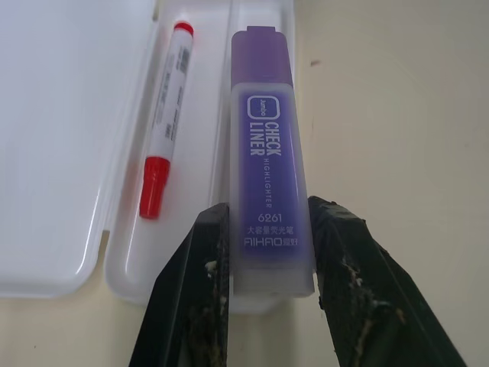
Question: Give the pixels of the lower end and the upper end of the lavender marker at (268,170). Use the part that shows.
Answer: (272,311) and (263,24)

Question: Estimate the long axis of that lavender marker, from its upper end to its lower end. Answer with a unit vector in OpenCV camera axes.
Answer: [-0.01, 0.90, -0.44]

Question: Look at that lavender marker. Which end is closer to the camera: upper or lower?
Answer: lower

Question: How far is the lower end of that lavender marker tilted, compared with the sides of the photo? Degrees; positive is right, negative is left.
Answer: 2

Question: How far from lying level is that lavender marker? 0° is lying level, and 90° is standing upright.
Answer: 8°

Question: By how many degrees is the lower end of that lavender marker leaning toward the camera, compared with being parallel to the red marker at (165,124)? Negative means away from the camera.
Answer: 3

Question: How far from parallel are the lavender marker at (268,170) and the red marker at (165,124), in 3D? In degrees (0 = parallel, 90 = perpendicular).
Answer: 5°

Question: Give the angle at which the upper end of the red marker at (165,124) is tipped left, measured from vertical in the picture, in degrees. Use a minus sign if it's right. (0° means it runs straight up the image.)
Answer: -11

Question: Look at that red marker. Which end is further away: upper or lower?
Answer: upper

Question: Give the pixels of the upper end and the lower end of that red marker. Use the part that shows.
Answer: (185,22) and (148,219)

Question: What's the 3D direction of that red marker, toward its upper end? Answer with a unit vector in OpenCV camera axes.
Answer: [0.06, -0.92, 0.38]

